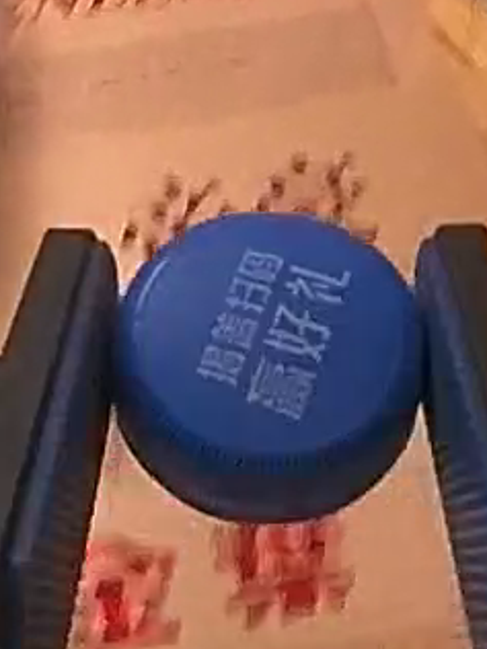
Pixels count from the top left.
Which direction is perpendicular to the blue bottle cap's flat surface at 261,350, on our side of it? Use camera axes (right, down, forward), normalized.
[0.03, -0.41, -0.91]

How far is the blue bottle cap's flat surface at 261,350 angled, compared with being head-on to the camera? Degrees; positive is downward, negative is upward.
-23

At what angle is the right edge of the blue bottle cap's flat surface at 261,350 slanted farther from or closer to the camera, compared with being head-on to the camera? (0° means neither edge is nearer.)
Farther by 3°

